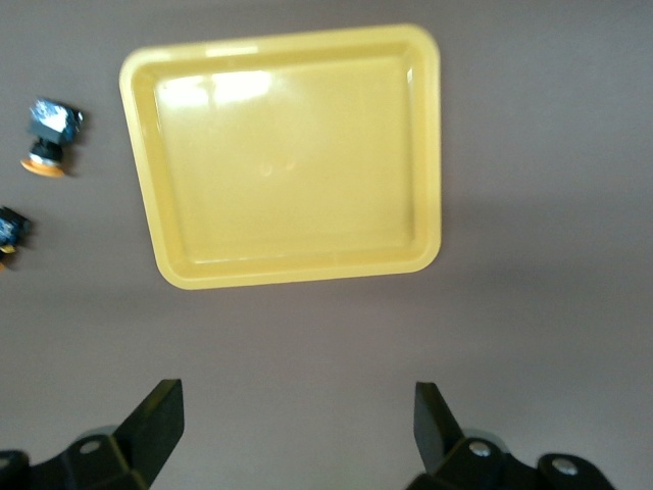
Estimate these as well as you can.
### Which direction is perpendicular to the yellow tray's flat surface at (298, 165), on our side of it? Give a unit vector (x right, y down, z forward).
(-0.01, 0.27, -0.96)

